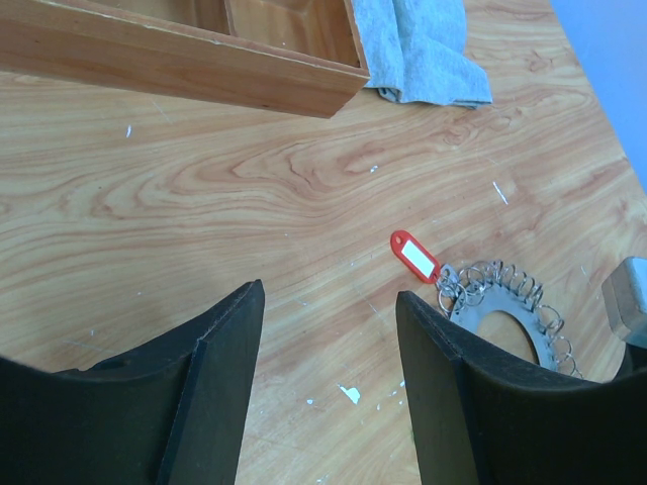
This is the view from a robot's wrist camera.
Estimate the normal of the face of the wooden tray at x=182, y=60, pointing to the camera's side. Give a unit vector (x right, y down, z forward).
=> (0.19, 0.96, -0.20)
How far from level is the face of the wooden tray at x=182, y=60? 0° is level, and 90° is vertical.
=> 89 degrees
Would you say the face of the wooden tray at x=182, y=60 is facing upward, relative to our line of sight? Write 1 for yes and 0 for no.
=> 0
